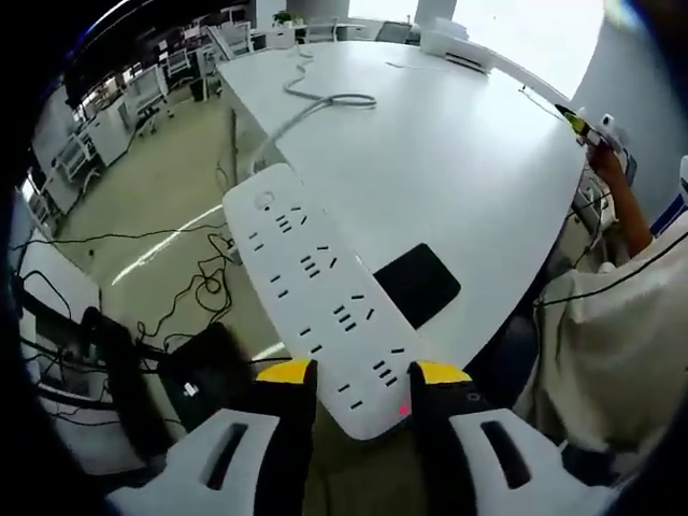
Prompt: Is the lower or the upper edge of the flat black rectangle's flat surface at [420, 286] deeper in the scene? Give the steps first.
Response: Normal (right, down, forward): (0.02, -0.47, -0.88)
Result: The upper edge.

